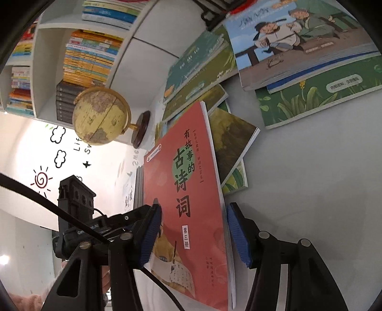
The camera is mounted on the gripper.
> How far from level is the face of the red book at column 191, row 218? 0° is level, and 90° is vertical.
4 degrees
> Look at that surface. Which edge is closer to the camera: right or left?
The right edge
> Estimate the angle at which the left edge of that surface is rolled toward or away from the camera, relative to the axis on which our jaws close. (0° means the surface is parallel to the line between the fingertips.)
50 degrees away from the camera
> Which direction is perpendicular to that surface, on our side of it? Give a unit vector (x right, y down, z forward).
x=-0.77, y=-0.22, z=-0.60
